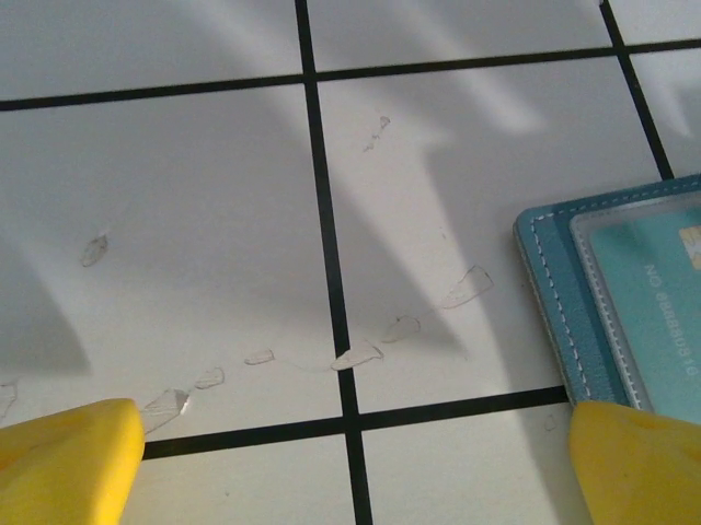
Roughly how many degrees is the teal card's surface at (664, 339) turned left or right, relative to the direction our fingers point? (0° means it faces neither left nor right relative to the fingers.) Right by 1°
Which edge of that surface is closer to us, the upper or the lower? The lower edge
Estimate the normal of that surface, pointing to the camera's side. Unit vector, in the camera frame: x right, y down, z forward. (0.01, -0.26, -0.96)
